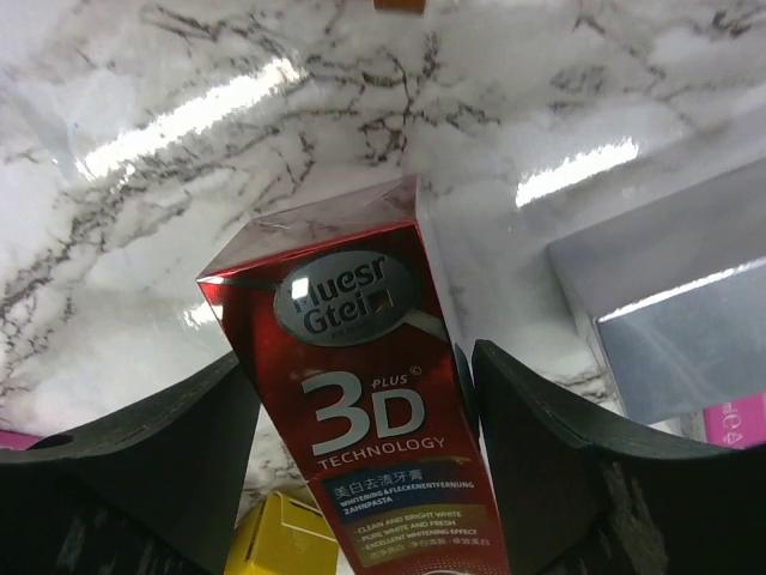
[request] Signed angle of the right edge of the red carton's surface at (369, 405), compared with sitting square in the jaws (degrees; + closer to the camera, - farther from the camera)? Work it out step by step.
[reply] Normal (right, down, forward): (-0.05, 0.45, -0.89)
Line between the fingertips: (1.00, -0.01, -0.01)
Result: 3
